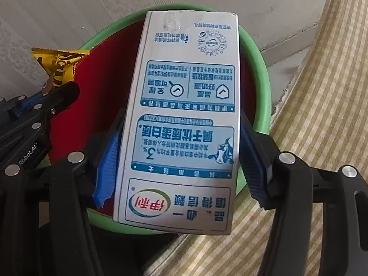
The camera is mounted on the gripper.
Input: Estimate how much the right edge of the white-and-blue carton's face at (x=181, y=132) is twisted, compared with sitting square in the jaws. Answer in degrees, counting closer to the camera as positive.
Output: 8
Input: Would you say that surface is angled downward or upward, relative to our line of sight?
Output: upward
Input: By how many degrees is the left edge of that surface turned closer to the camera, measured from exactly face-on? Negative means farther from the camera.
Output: -7
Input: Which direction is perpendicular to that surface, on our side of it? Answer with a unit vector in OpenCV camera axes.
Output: x=-0.11, y=-0.14, z=-0.98
